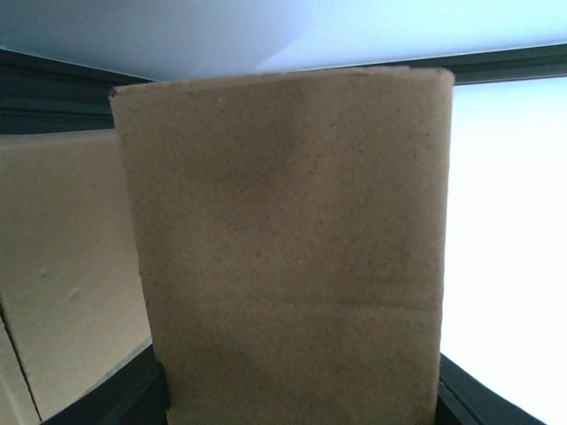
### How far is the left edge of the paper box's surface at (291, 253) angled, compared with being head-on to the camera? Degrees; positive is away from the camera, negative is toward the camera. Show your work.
Normal (right, down, forward): x=-0.15, y=0.23, z=-0.96
Result: 8

